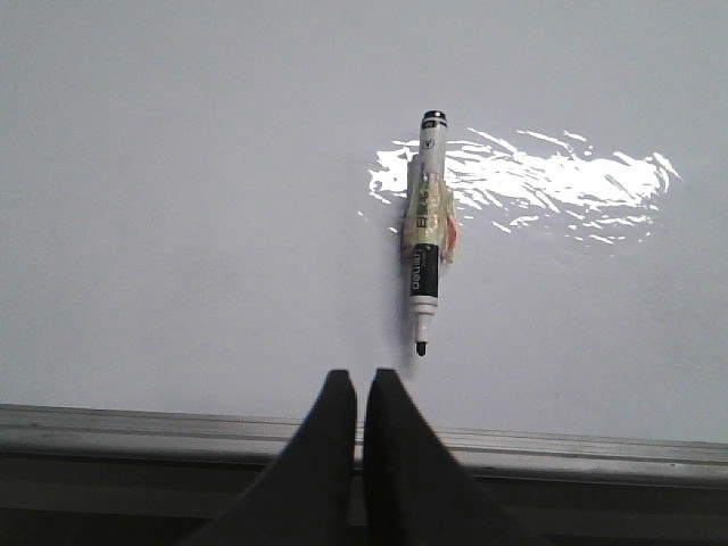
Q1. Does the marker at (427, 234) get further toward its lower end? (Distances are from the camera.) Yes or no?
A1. No.

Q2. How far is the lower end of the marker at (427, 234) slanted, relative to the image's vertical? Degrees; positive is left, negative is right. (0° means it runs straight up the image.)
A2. 3

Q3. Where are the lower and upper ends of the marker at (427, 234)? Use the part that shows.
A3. (421, 355) and (433, 110)

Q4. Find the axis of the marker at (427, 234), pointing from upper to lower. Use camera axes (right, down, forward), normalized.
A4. (-0.08, 0.97, -0.24)

